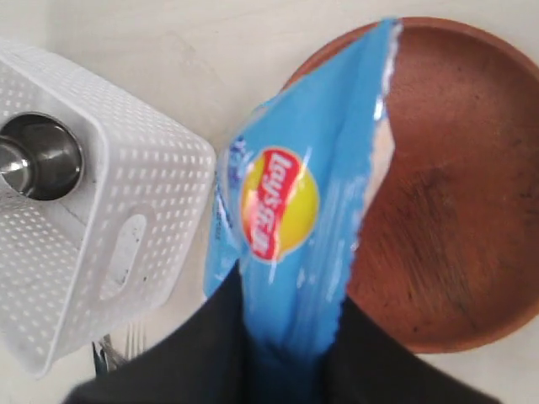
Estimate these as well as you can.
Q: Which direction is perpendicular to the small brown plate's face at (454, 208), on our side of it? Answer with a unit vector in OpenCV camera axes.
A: (-0.52, 0.07, -0.85)
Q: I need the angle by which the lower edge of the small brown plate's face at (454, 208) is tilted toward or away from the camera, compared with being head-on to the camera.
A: away by 5 deg
